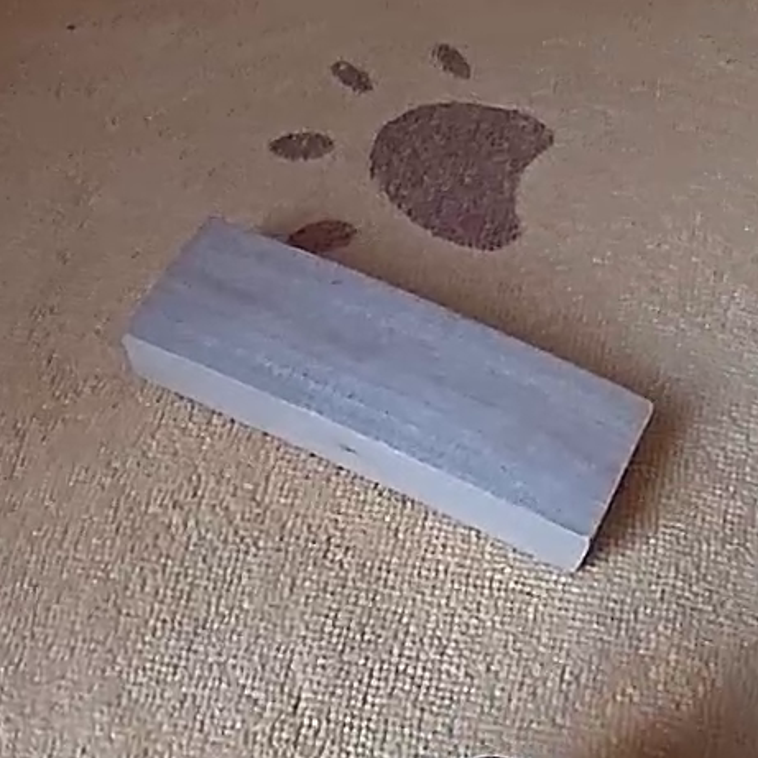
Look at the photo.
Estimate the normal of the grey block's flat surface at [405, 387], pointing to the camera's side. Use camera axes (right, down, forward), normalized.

(-0.02, -0.51, -0.86)

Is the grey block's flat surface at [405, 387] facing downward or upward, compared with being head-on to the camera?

Up

